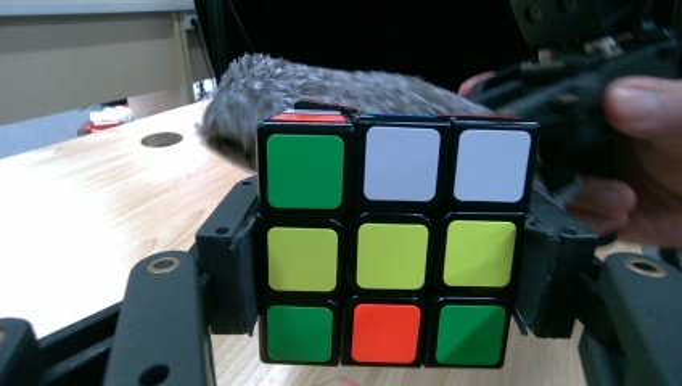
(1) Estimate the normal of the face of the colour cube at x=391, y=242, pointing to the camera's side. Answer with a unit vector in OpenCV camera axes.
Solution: (-0.05, 0.20, -0.98)
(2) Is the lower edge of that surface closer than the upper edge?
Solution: Nope
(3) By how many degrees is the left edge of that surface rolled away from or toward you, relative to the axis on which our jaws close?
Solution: 3 degrees away
